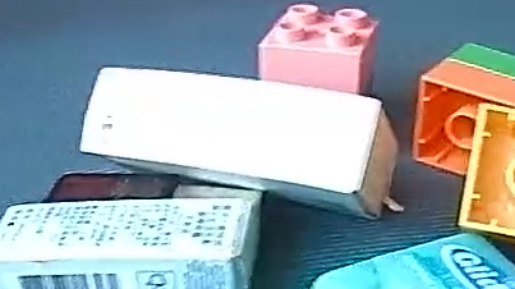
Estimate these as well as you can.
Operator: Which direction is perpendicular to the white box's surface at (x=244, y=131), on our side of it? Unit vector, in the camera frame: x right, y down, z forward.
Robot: x=-0.27, y=-0.21, z=-0.94
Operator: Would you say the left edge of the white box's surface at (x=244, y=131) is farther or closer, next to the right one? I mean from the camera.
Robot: Farther.
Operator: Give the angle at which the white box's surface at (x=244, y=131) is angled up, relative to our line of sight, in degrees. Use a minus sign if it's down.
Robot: 14
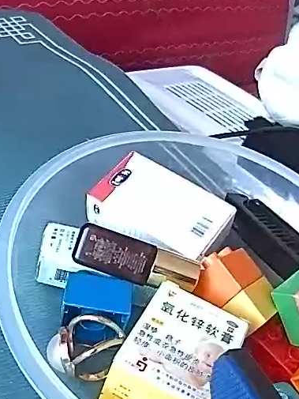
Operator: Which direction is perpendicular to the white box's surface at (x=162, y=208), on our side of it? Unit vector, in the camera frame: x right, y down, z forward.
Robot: x=0.05, y=-0.65, z=-0.76
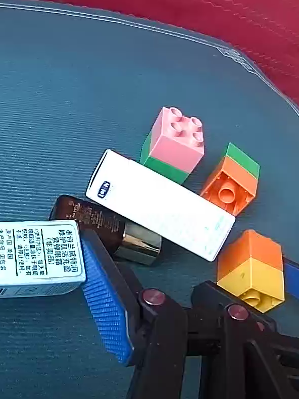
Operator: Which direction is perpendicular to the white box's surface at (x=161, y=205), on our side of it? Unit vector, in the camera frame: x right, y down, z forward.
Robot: x=0.17, y=0.15, z=-0.98
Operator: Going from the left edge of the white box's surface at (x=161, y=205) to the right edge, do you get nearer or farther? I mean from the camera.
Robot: Farther.
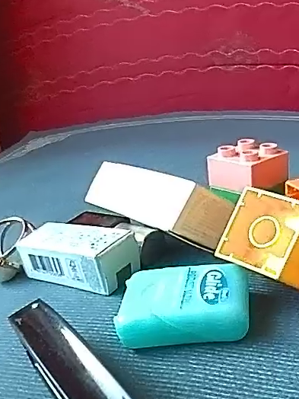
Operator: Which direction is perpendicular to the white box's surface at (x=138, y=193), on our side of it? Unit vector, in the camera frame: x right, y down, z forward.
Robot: x=-0.70, y=-0.34, z=-0.63
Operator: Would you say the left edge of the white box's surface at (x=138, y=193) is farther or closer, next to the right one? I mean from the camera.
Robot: Farther.
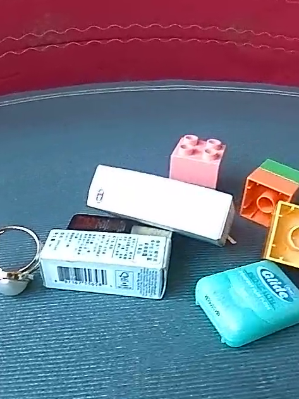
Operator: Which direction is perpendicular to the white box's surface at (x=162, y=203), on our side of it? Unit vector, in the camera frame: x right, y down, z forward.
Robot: x=-0.25, y=-0.16, z=-0.96
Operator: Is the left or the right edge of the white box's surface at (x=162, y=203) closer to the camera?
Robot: Right.
